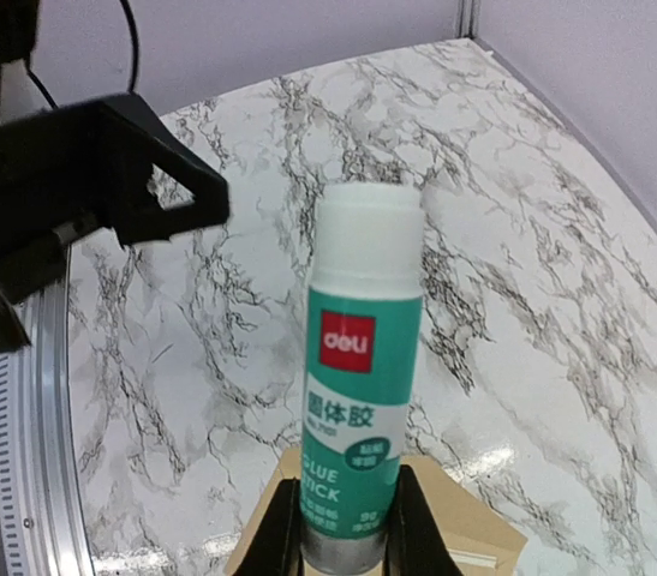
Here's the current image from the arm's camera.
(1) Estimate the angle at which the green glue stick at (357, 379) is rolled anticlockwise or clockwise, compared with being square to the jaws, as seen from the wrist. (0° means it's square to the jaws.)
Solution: 4° clockwise
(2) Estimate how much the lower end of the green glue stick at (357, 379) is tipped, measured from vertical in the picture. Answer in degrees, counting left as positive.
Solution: 5
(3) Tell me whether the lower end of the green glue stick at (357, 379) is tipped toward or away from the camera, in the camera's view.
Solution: Away
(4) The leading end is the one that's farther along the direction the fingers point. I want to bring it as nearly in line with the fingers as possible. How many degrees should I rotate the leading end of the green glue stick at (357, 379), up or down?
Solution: Turn it 74° down
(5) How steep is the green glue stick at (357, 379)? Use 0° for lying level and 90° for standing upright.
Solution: 39°
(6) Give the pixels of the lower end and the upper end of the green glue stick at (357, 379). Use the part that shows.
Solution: (336, 574) and (372, 183)
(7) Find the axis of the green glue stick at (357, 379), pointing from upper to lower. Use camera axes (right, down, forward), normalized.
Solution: [-0.06, 0.98, 0.19]
